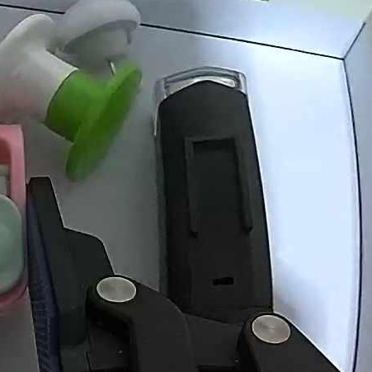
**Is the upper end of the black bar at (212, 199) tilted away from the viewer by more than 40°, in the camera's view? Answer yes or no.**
no

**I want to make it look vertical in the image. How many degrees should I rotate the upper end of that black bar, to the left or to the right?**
turn it 7° right

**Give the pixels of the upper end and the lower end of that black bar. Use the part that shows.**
(192, 72) and (222, 327)

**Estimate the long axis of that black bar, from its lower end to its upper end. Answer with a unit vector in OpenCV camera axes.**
[-0.12, -0.94, 0.33]

